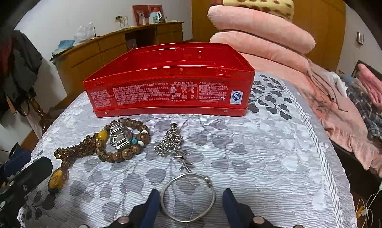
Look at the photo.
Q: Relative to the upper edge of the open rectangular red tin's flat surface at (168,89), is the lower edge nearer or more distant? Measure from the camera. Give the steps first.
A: Normal (right, down, forward): [-0.06, 0.57, -0.82]
Result: More distant
